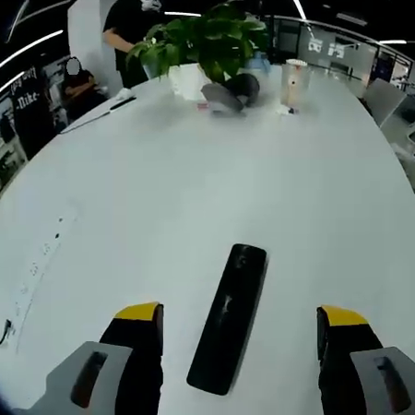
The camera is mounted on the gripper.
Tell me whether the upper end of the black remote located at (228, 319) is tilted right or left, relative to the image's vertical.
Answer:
right
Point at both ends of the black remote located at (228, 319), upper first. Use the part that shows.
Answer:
(250, 245) and (205, 390)
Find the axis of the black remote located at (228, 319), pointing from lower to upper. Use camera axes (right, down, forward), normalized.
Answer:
[0.36, -0.74, 0.56]
